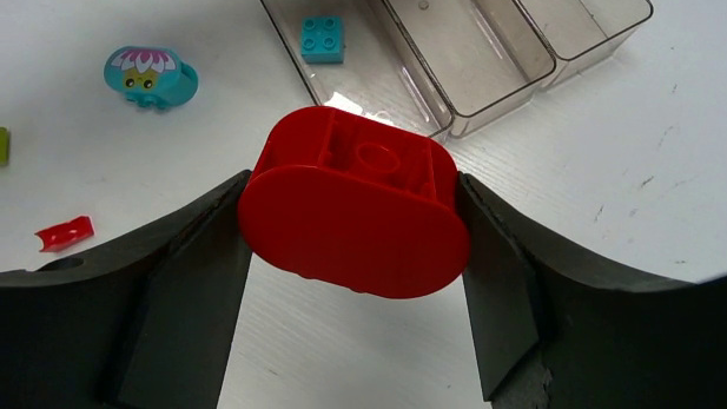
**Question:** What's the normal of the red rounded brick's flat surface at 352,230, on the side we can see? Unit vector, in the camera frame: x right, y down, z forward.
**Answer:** (-0.09, 0.66, -0.75)

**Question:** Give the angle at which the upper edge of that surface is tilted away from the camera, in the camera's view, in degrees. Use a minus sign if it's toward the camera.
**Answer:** -45

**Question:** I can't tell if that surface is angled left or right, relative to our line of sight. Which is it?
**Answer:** left

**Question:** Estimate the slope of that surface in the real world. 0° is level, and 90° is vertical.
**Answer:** 47 degrees

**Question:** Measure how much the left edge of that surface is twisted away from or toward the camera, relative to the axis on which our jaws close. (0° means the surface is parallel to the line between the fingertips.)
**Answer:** away by 3 degrees

